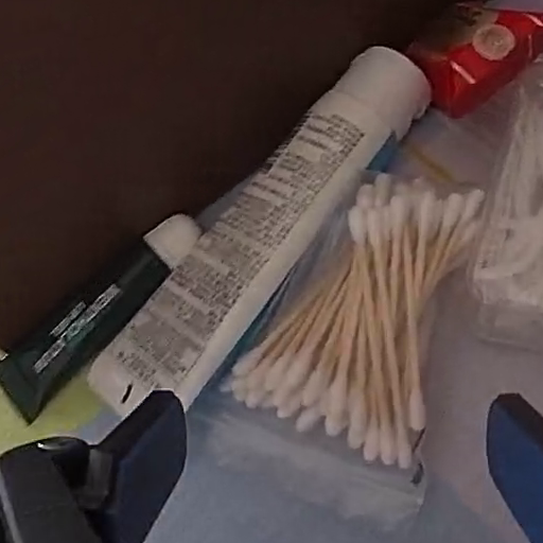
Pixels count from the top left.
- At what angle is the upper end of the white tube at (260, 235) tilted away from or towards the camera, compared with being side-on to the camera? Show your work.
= Ends: upper (402, 56); lower (119, 415)
Axis, lower to upper (right, down, forward): x=0.61, y=-0.79, z=0.09
Result: 7 degrees away from the camera.
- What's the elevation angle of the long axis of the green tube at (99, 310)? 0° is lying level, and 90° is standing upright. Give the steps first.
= Ends: right (192, 221); left (6, 400)
Axis, left to right (right, down, forward): x=0.72, y=-0.69, z=0.05
Up: x=-0.23, y=-0.45, z=-0.86
Result: 6 degrees.
